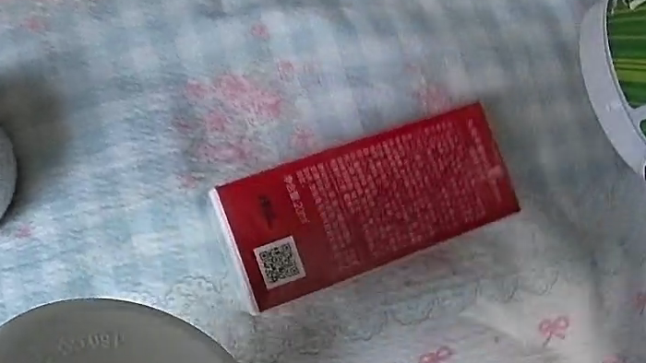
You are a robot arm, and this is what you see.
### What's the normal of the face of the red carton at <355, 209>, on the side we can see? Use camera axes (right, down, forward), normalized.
x=0.24, y=-0.20, z=-0.95

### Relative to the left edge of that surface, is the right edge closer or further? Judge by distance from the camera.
Further.

